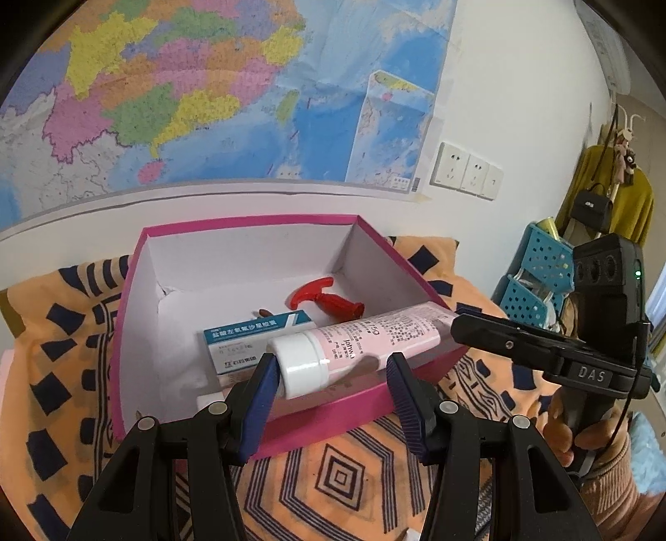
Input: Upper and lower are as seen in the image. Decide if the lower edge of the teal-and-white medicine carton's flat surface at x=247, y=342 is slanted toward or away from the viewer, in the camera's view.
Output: toward
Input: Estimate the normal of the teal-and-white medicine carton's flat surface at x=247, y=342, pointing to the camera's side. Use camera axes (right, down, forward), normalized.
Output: [0.19, -0.89, -0.42]
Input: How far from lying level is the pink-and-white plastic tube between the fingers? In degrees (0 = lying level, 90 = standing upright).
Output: 4 degrees
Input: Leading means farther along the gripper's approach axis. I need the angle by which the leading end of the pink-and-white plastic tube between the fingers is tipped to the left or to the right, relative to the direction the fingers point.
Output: right by 59 degrees
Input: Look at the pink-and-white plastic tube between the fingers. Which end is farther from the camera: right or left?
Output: right
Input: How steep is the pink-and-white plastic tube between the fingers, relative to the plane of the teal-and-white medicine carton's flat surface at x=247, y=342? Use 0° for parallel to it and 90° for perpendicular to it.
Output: 1 degree
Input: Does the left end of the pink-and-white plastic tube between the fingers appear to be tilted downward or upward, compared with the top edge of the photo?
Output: down
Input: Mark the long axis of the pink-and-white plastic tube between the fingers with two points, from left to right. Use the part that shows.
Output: x=273, y=371 and x=454, y=313
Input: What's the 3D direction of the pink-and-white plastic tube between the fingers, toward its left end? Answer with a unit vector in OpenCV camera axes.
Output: [-0.85, 0.09, -0.52]
